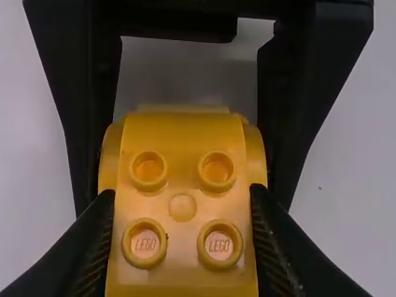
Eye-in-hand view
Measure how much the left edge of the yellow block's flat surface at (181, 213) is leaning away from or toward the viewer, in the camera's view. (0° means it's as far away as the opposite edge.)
Toward by 3°
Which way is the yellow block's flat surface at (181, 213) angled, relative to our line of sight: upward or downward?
Up
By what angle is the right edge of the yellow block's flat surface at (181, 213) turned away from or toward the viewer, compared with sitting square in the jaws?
Away by 3°
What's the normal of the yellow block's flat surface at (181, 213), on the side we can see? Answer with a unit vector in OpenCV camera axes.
[0.08, -0.32, -0.94]
